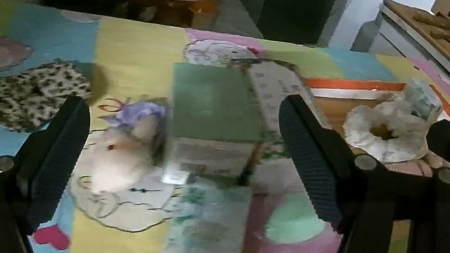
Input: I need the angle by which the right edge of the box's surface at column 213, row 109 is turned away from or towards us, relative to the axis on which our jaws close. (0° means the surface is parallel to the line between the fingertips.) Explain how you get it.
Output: Normal (right, down, forward): (0.24, -0.66, -0.71)
Line between the fingertips: (0.99, -0.02, 0.13)
Result: Away by 9 deg.
